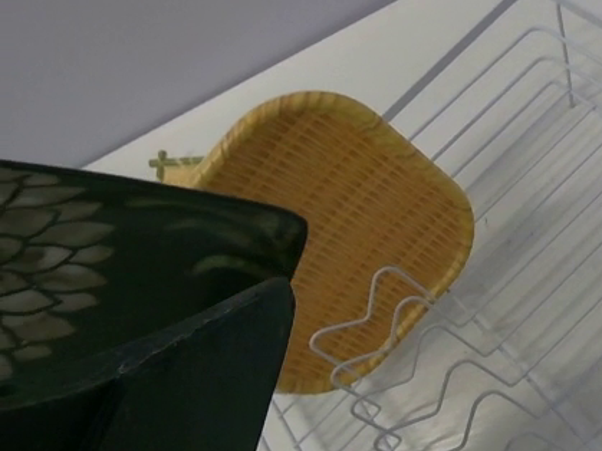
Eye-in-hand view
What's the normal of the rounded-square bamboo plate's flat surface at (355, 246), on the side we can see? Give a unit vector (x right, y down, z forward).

x=0.21, y=0.43, z=-0.88

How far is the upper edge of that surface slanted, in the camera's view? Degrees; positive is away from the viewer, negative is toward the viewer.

-29

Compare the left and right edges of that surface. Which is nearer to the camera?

The left edge

